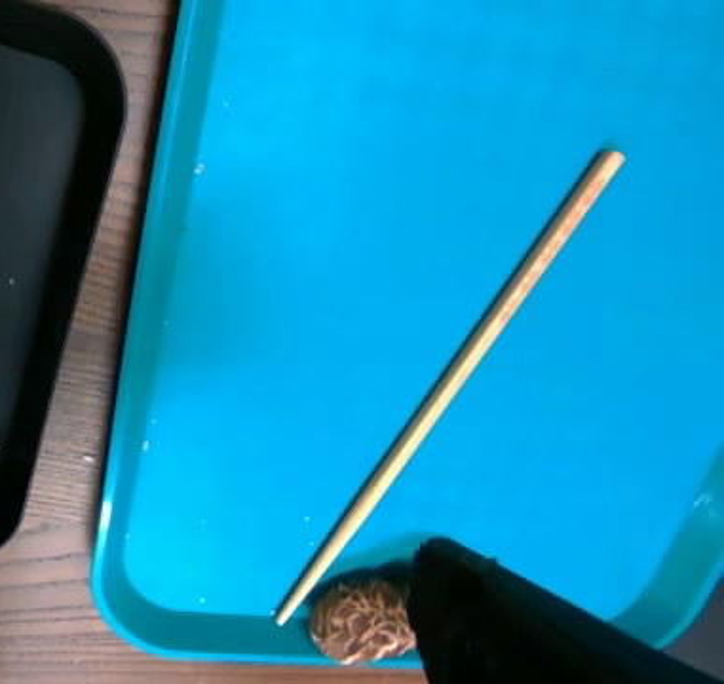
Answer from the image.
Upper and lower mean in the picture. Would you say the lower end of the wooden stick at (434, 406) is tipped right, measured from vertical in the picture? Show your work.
Ends: lower (278, 623); upper (615, 151)
Result: nope
